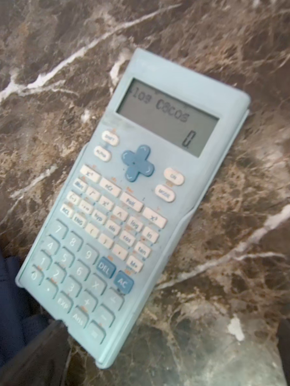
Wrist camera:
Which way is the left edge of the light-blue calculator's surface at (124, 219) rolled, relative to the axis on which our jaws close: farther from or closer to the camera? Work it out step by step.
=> Normal (right, down, forward): [-0.37, -0.13, -0.92]
Line between the fingertips: [0.99, 0.00, -0.11]
Result: Farther from the camera.
